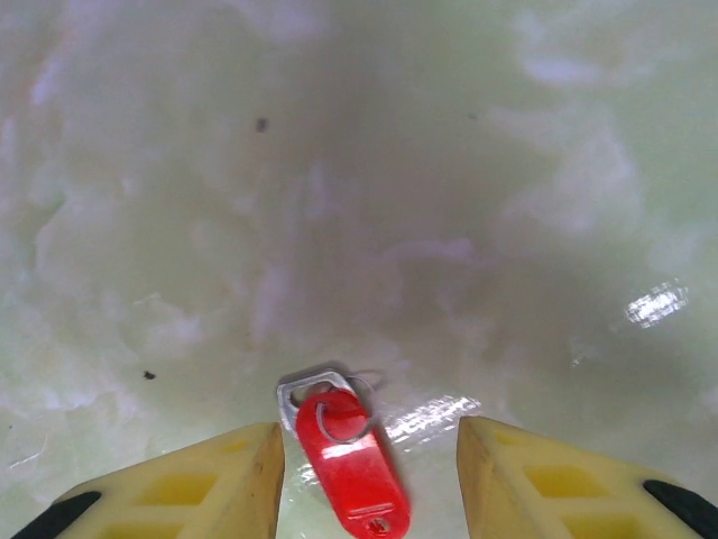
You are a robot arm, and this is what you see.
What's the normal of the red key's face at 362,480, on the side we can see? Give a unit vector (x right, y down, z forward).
(-0.19, 0.23, -0.96)
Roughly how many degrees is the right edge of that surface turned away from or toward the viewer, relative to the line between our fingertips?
toward by 10 deg
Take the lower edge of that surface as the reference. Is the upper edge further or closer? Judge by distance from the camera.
closer
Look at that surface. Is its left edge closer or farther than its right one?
farther
